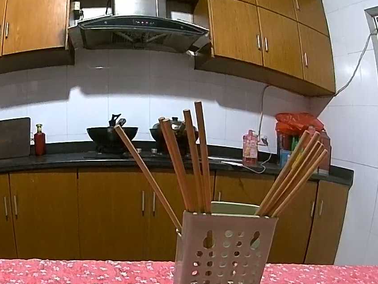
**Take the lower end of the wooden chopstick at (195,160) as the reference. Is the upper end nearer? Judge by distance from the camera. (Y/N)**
Y

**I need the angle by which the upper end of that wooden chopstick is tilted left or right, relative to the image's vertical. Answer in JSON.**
{"direction": "left", "degrees": 9}

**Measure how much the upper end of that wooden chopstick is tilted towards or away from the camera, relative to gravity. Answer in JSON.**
{"direction": "towards", "degrees": 21}

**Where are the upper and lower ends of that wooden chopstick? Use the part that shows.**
(186,109) and (202,212)

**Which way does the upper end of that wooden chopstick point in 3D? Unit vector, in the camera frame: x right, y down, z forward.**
[-0.14, -0.94, -0.32]

